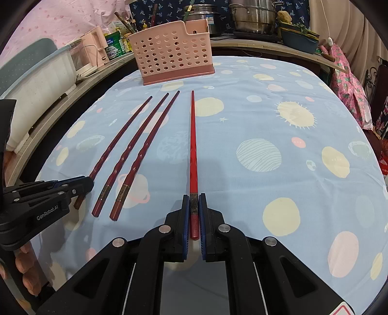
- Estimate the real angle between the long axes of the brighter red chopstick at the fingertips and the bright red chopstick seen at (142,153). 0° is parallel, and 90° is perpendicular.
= 14°
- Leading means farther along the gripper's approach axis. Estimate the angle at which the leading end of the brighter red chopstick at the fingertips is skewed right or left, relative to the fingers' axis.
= 1° left
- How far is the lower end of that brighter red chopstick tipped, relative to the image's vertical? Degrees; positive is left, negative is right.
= -1
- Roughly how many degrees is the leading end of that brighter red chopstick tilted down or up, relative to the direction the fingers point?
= 36° up
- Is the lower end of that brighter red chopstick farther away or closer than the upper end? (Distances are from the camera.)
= closer
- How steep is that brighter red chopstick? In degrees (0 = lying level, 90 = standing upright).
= 2°
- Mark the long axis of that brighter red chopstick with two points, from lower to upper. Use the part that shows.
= (194,240) and (192,90)
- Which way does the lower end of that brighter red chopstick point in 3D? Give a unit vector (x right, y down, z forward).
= [0.01, 0.75, -0.66]
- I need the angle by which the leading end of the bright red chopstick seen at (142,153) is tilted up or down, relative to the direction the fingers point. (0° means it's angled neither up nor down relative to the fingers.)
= 40° up
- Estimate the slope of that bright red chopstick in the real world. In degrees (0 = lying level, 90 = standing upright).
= 0°
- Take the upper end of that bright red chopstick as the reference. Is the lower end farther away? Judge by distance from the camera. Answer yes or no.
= no
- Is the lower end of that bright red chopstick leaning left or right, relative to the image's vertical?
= left
